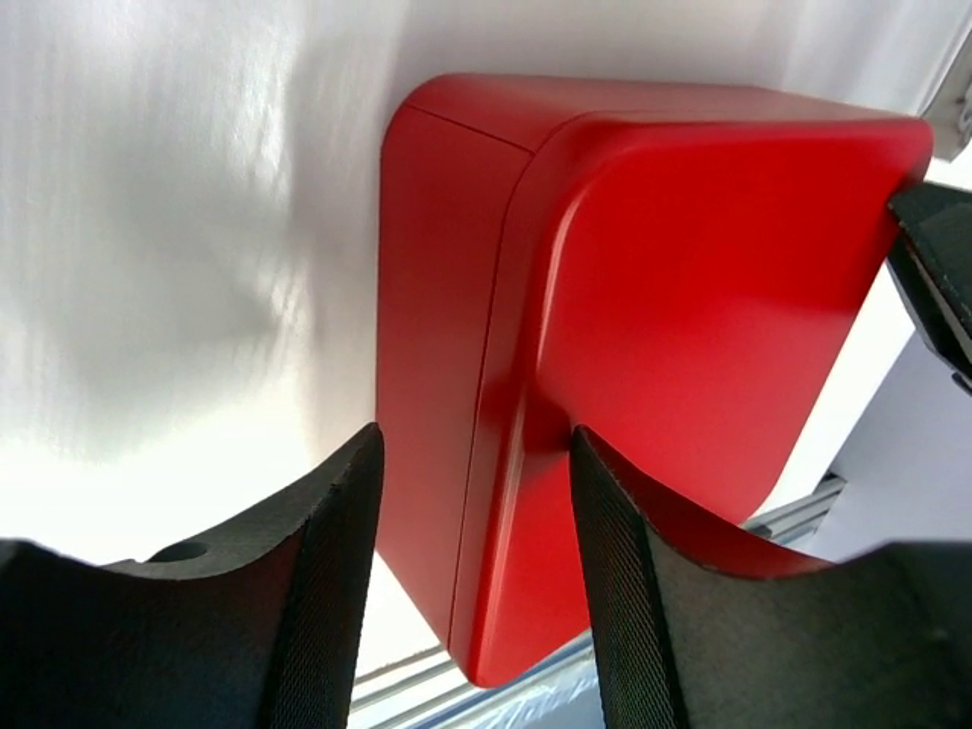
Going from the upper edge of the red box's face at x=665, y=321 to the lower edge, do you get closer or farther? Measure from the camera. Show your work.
Normal (right, down, forward): [0.60, 0.44, -0.67]
Result: Farther.
